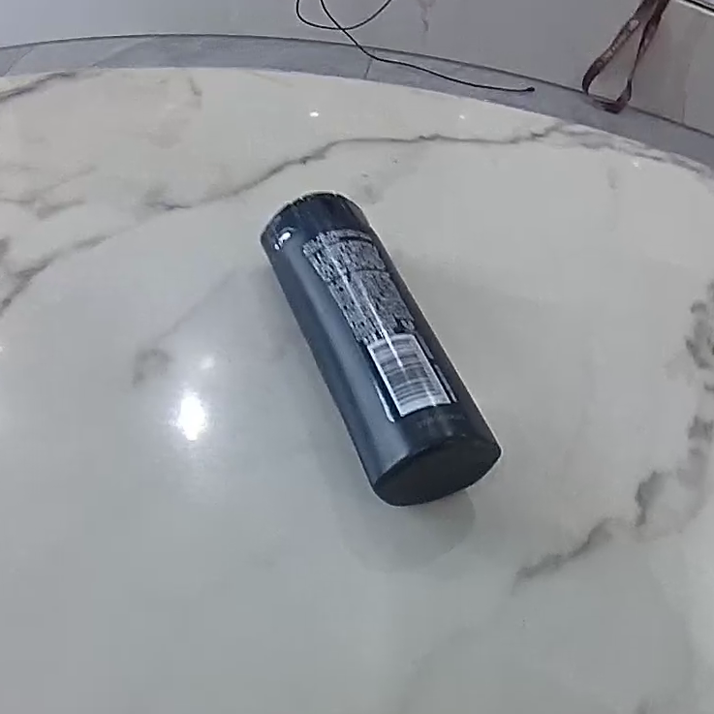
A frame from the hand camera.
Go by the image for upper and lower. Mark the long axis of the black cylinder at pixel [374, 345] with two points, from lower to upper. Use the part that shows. [447, 496] and [300, 198]
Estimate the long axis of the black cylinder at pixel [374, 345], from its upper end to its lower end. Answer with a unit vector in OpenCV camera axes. x=0.32, y=0.70, z=-0.63
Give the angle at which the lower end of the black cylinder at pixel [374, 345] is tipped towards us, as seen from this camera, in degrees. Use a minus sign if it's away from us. 42
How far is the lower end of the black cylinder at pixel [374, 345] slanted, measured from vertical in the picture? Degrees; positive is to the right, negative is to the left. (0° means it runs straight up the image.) 26
